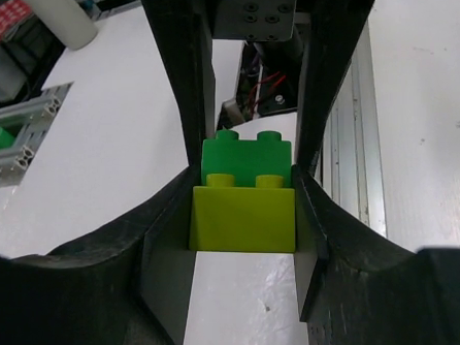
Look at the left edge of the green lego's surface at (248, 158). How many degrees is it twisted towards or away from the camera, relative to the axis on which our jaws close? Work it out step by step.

Normal (right, down, forward): x=-0.03, y=-0.33, z=-0.94
Line between the fingertips: x=1.00, y=0.01, z=-0.08
Result: towards by 3°

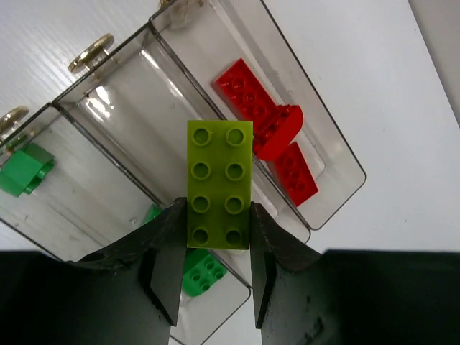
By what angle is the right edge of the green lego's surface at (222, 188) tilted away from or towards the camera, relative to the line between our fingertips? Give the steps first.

Normal (right, down, forward): x=-0.01, y=0.03, z=-1.00
Line between the fingertips: x=1.00, y=0.01, z=-0.01
Result: 0°

